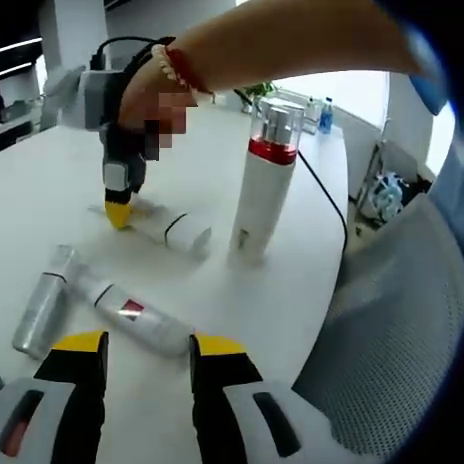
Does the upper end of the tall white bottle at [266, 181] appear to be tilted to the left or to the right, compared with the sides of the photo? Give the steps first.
Ends: upper [279, 99]; lower [241, 261]
Result: To the right

